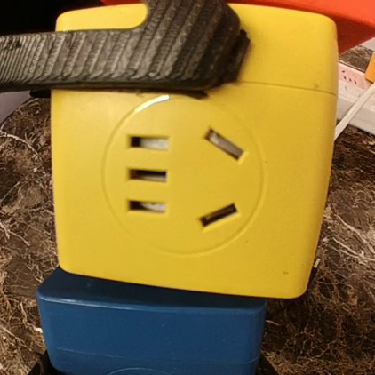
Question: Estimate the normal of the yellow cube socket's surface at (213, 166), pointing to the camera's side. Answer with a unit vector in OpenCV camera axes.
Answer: (-0.11, 0.22, -0.97)

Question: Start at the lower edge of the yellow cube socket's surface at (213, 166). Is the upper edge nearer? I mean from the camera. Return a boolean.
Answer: true

